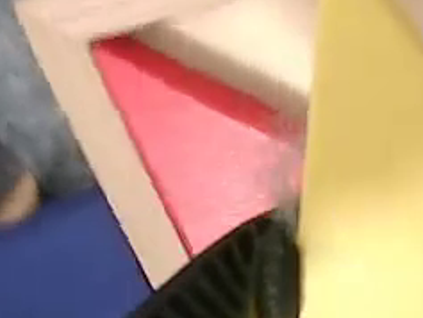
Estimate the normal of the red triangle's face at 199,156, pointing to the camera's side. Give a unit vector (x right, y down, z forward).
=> (-0.26, 0.53, -0.81)
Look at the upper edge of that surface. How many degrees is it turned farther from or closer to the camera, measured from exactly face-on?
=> Closer to the camera by 33°
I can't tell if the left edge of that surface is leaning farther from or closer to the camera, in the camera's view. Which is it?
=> Farther from the camera
